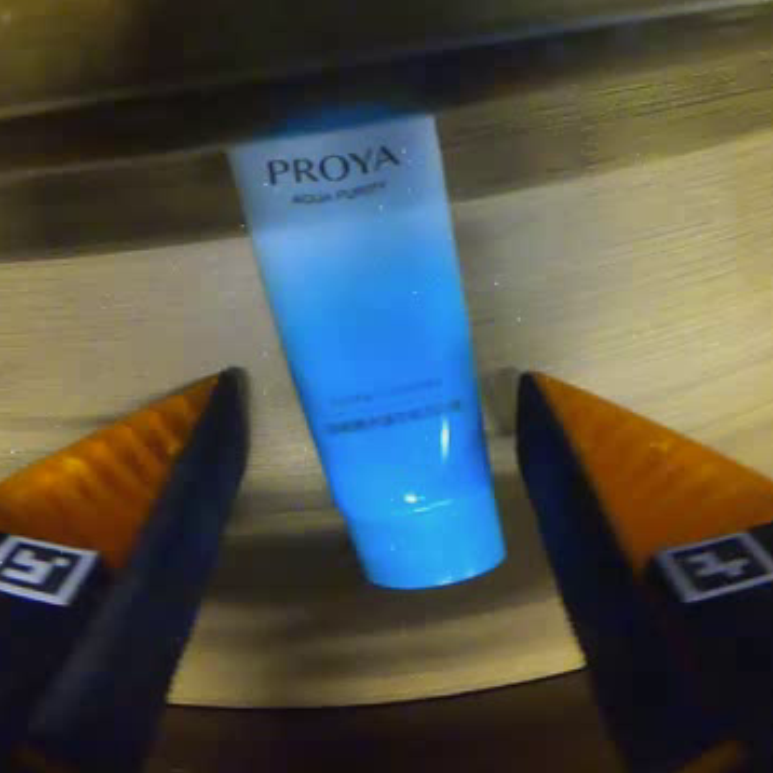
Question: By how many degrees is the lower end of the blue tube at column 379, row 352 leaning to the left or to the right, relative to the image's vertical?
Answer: To the right by 13°

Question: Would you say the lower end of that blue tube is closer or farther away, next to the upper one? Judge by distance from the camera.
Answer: Farther away

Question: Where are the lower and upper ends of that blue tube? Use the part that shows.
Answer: column 435, row 585 and column 327, row 114

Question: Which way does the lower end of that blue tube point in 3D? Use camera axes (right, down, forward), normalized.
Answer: [0.18, 0.93, 0.33]

